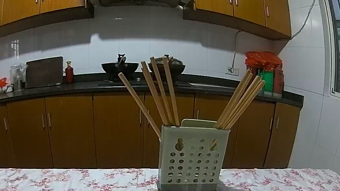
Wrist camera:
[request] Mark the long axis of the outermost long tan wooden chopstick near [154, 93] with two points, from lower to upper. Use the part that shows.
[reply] [166, 126] and [141, 61]
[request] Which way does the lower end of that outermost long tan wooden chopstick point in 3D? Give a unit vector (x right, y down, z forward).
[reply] [0.28, 0.87, 0.40]
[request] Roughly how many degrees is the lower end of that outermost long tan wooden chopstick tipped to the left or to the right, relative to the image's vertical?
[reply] 21 degrees right
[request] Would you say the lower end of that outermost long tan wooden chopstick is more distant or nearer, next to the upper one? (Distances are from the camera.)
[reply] more distant
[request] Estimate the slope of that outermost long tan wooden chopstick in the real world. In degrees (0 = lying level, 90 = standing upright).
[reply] 63 degrees
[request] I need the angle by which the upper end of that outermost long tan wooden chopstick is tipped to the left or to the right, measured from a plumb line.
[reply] 22 degrees left
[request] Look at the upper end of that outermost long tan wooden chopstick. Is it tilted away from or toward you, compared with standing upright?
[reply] toward
